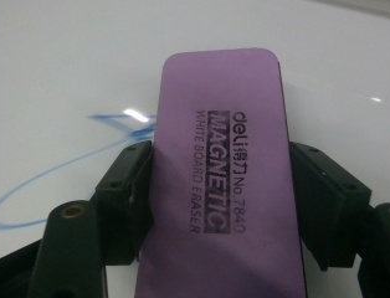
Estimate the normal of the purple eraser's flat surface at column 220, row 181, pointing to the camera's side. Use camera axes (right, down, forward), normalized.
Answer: (-0.12, -0.35, -0.93)
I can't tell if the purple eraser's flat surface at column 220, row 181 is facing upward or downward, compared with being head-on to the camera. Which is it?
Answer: up
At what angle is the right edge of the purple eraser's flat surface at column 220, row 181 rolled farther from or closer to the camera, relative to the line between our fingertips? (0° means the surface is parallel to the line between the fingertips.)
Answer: closer by 8°
